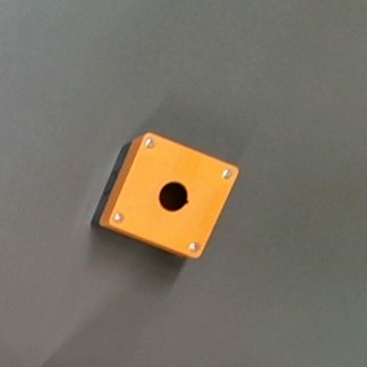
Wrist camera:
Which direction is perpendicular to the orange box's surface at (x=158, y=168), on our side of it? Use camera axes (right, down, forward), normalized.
(0.34, -0.06, -0.94)
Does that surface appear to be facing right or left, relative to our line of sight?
Right.
